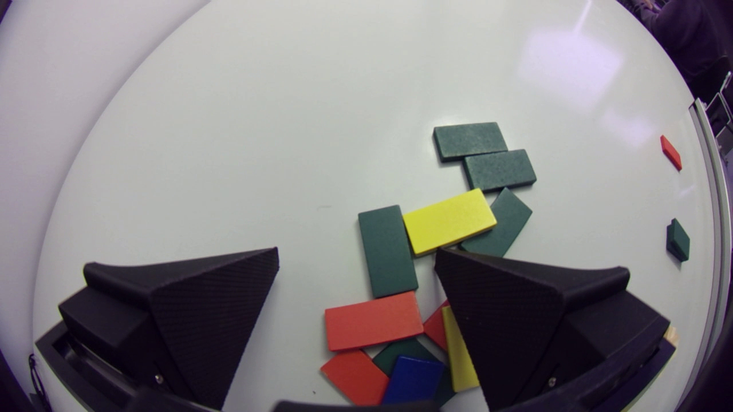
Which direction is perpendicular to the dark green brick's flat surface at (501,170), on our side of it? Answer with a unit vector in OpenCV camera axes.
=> [-0.08, -0.34, -0.94]
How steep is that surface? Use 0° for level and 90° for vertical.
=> 1°
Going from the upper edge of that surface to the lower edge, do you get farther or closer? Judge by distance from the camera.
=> closer
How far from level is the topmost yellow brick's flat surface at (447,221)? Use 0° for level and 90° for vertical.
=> 7°
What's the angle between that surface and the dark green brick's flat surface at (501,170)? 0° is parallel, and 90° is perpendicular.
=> 7°
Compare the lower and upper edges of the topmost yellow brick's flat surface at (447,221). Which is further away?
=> upper
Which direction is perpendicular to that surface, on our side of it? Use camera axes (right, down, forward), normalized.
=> [-0.20, -0.35, -0.91]
